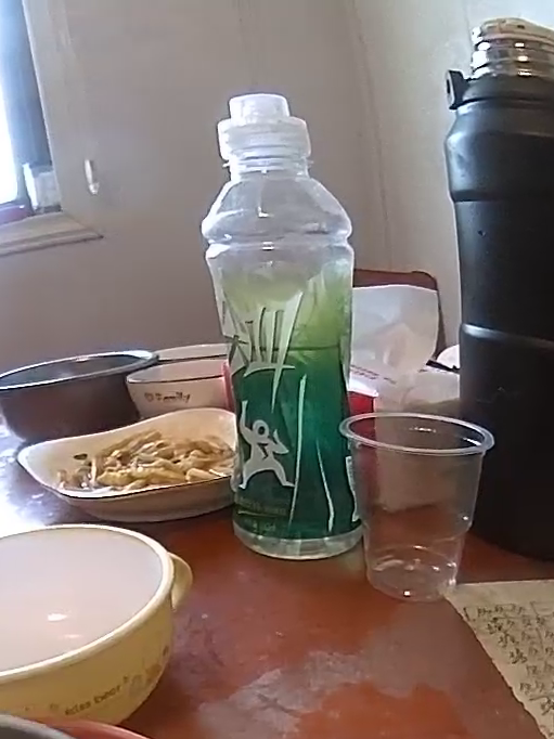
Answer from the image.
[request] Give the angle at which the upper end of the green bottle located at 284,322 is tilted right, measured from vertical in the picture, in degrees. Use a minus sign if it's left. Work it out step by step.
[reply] Ends: upper 254,94; lower 297,557
Result: -5
